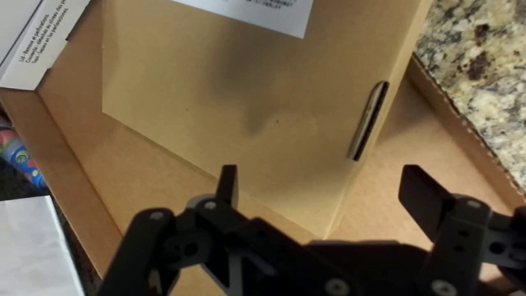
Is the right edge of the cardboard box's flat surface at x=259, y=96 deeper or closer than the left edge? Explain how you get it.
Normal (right, down, forward): x=-0.52, y=0.24, z=-0.82
Result: closer

